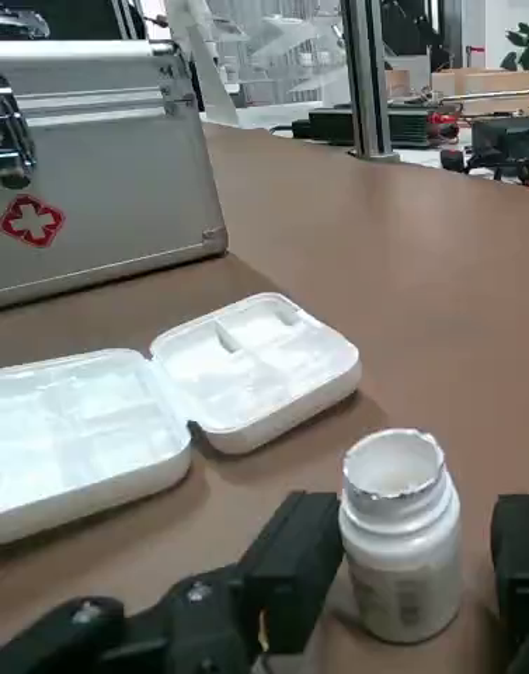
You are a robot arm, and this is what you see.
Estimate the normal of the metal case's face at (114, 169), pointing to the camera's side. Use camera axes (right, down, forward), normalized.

x=0.40, y=0.35, z=-0.85

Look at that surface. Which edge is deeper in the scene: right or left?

Right.

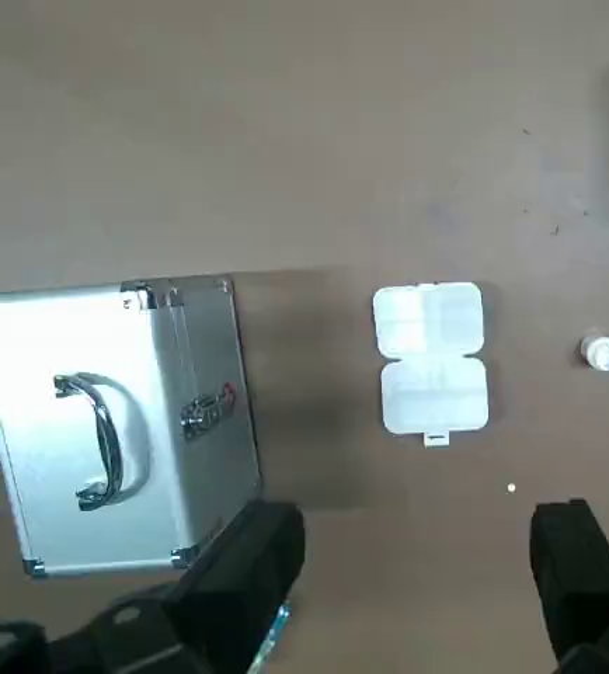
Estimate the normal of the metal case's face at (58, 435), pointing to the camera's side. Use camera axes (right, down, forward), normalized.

x=-0.25, y=0.13, z=-0.96

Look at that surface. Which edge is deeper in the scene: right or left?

Left.

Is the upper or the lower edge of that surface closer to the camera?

Upper.

